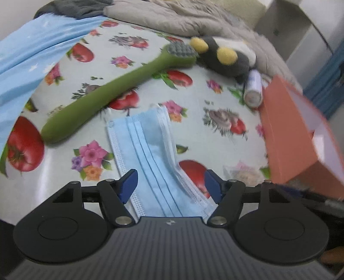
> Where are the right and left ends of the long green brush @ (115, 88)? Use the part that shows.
(194, 47) and (44, 141)
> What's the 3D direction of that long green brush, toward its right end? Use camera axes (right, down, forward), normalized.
(0.47, -0.62, 0.64)
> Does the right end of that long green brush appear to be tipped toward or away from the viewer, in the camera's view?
away
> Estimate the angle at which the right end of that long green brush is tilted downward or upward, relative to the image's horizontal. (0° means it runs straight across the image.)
up by 32 degrees
